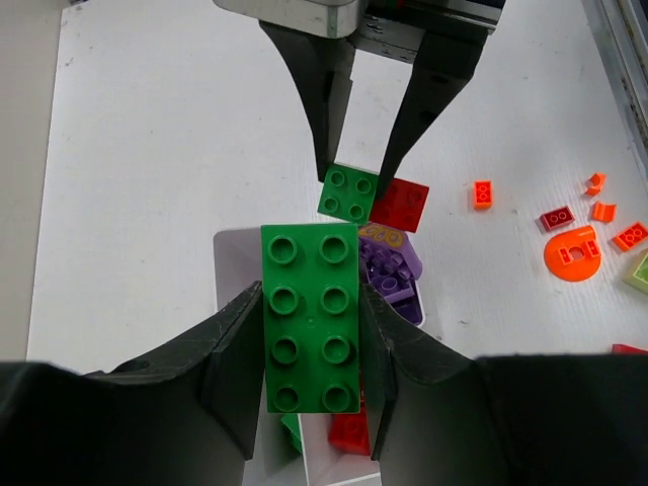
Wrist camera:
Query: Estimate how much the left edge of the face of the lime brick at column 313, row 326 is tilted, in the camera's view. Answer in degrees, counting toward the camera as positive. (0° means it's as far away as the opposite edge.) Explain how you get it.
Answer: Normal (right, down, forward): (-0.06, -0.03, -1.00)
Result: -5
